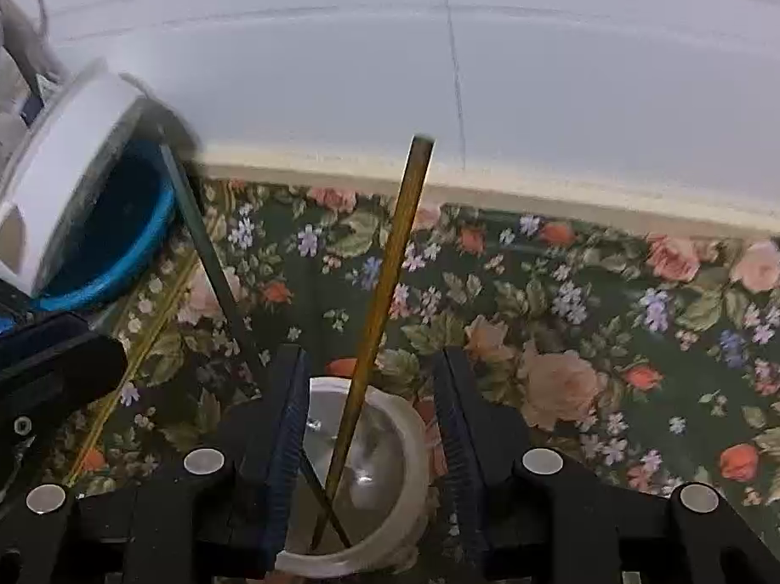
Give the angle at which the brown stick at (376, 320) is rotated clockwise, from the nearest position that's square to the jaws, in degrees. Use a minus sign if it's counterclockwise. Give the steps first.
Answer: Ends: lower (325, 502); upper (424, 137)
Axis, upper to lower (right, down, forward): [-0.24, 0.89, 0.38]
Fingers: [-0.05, -0.36, 0.93]
Result: 13
